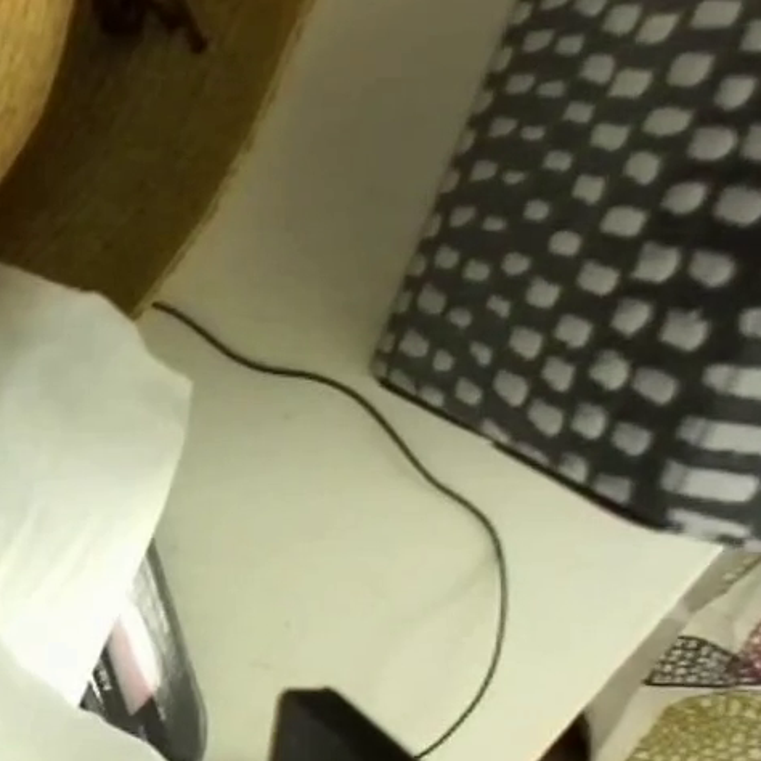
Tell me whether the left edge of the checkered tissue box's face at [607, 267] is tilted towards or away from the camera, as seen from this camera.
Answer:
away from the camera
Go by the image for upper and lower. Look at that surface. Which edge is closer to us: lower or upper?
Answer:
the lower edge
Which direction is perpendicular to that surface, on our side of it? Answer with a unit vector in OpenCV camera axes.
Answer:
(-0.90, -0.25, -0.35)
